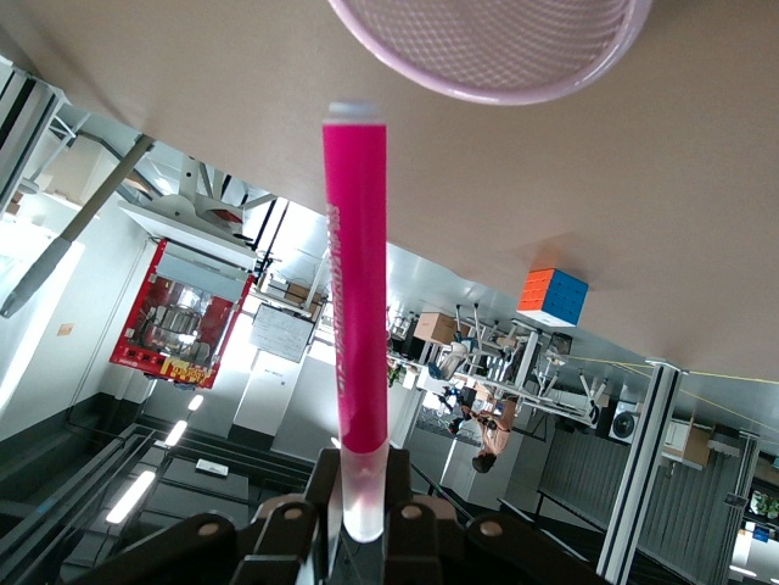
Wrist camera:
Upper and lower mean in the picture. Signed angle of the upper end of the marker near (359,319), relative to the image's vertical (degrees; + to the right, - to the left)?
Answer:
-1
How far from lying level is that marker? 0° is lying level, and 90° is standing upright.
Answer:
52°
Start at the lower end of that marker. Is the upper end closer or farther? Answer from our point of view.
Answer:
closer
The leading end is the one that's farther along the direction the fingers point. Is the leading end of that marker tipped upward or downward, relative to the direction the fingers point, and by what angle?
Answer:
70° down
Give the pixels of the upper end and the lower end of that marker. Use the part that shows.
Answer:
(354,104) and (365,542)
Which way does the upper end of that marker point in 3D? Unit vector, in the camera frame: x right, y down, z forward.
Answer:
[0.00, -0.91, -0.42]
